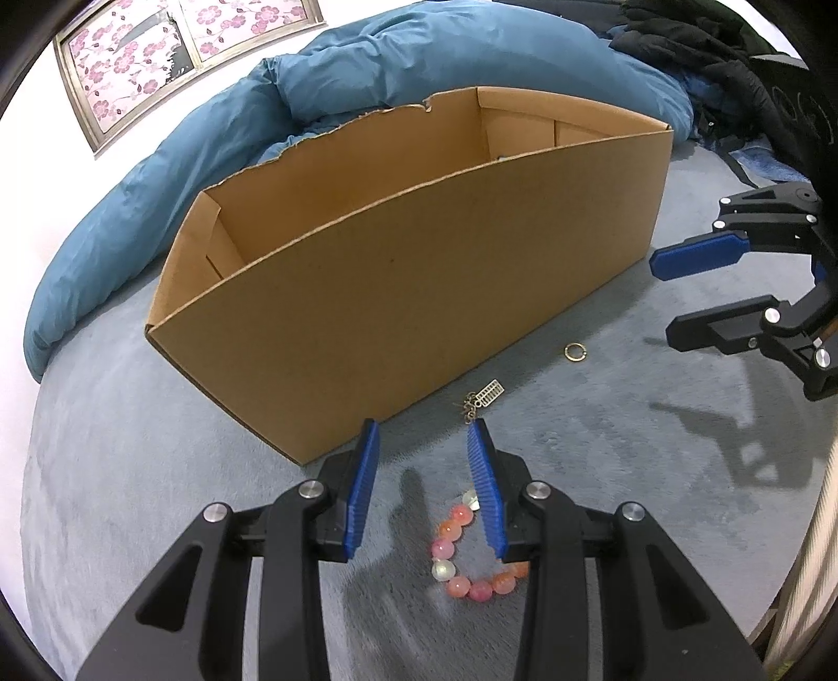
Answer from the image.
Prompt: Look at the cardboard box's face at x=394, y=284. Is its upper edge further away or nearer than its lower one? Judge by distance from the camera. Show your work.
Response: Normal (right, down, forward): [0.47, 0.64, -0.61]
Result: Nearer

